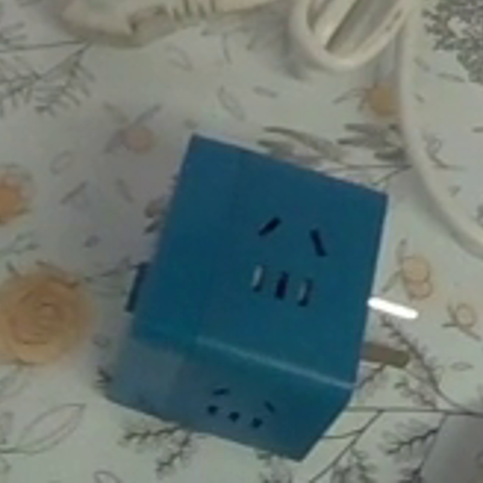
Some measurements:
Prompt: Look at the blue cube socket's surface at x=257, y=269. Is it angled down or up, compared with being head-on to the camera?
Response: up

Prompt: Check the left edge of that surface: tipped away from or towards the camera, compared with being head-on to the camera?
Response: towards

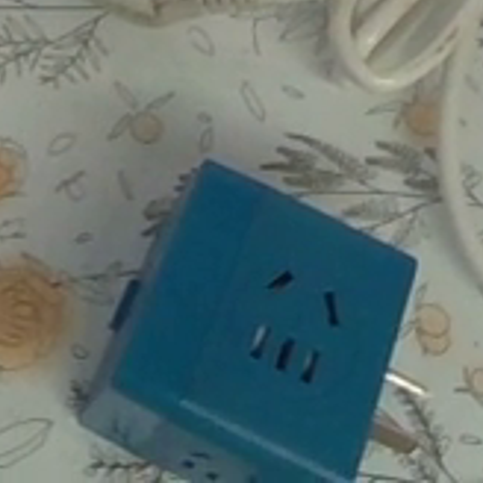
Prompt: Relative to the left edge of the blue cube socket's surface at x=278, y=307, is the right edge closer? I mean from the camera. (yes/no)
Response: no

